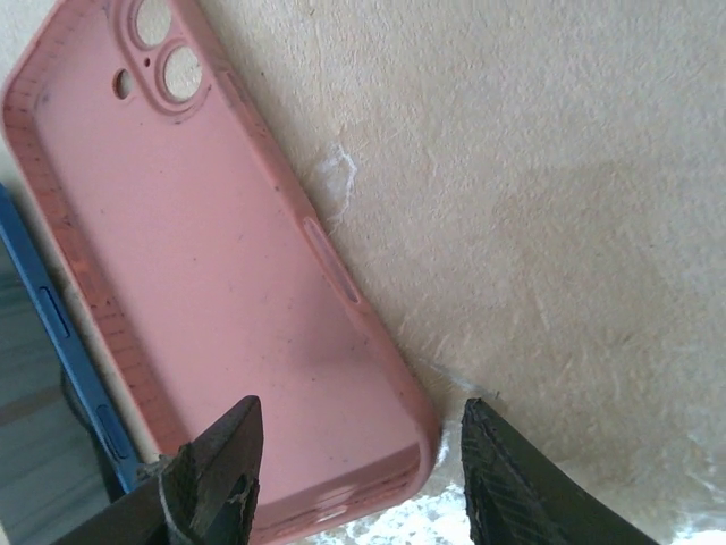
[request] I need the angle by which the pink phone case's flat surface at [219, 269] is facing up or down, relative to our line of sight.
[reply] down by 8 deg
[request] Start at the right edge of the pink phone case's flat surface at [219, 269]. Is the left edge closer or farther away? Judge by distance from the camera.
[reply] farther away
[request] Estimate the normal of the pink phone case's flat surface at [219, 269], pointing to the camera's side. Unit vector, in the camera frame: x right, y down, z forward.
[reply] x=-0.38, y=0.11, z=-0.92
